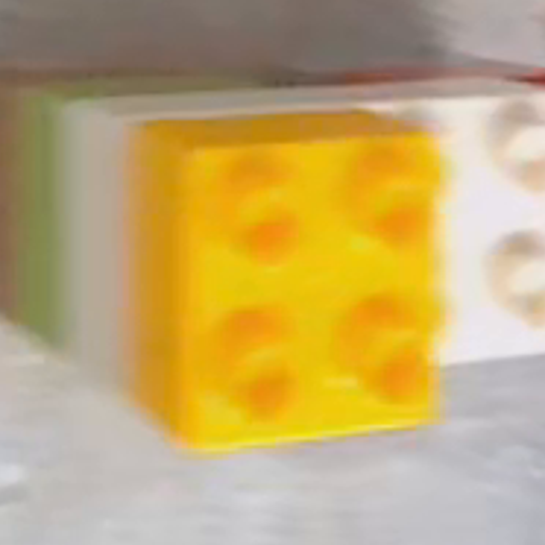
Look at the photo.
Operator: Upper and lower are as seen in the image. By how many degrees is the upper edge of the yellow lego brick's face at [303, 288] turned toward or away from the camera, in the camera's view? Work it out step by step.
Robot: Normal (right, down, forward): x=0.41, y=0.31, z=-0.86
Result: Toward the camera by 20°.
